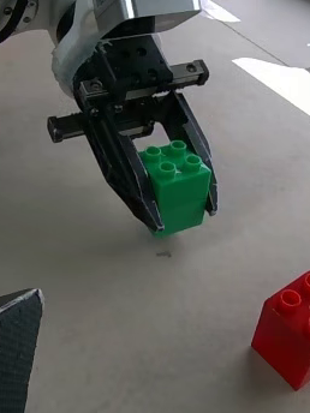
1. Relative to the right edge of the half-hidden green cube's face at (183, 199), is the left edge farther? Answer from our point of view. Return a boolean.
false
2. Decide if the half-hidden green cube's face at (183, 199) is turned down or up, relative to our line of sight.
down
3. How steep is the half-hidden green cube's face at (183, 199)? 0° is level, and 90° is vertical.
87°
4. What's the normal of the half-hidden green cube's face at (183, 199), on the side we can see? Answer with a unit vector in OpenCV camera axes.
(0.40, 0.59, -0.70)
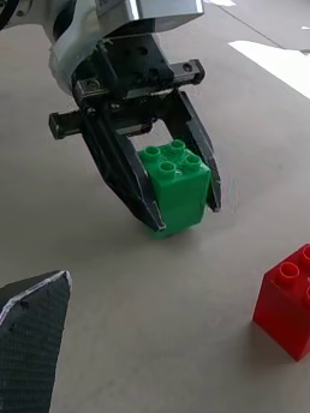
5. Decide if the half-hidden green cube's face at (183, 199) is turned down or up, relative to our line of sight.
down
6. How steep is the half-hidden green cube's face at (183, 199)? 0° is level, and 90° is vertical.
87°
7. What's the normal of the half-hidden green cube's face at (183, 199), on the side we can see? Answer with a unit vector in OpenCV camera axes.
(0.47, 0.58, -0.67)
